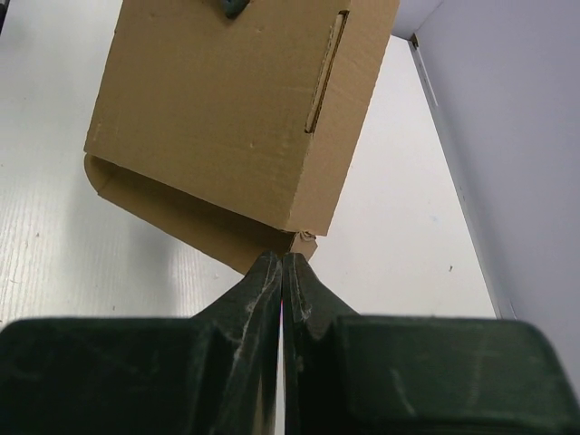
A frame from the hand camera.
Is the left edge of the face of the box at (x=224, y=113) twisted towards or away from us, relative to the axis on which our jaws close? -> away from us
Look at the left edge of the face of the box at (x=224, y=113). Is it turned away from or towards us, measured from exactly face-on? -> away from us
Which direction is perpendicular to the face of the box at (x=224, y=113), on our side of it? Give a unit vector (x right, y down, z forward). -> x=-0.59, y=-0.07, z=-0.80
